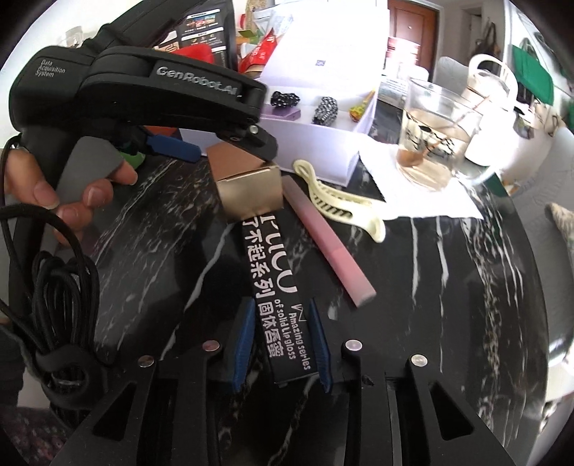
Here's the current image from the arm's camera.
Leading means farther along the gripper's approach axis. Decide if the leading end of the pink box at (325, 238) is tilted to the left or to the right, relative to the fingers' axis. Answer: left
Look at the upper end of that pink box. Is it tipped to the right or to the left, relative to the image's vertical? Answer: left
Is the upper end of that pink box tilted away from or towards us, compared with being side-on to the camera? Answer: away
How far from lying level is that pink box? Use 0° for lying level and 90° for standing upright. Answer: 2 deg
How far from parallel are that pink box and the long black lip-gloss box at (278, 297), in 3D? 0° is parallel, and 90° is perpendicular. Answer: 12 deg
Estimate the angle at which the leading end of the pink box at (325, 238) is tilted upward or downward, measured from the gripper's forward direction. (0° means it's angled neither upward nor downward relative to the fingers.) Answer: 36 deg up
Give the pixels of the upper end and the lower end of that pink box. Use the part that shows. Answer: (280, 177) and (366, 301)
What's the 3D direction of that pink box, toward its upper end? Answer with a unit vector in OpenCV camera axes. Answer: (-0.40, -0.68, 0.61)
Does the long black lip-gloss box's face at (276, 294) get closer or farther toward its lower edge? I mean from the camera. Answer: closer
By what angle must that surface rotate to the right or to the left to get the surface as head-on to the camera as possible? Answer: turn it 6 deg right
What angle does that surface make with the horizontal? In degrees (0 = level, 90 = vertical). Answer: 4 deg
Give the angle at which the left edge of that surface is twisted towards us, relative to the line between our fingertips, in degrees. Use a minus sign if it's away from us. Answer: -5
